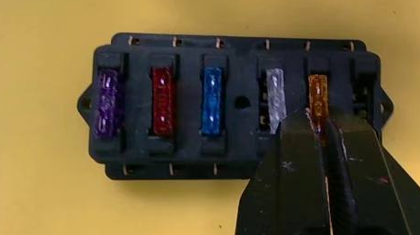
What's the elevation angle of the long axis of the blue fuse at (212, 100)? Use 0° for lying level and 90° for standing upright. 3°
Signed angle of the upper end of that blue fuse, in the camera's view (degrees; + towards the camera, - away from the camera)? -7
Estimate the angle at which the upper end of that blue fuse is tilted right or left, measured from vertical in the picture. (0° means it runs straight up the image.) right by 2°
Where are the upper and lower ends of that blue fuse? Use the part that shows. (213, 67) and (211, 134)
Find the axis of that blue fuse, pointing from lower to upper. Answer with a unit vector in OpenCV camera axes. [0.02, -1.00, 0.07]
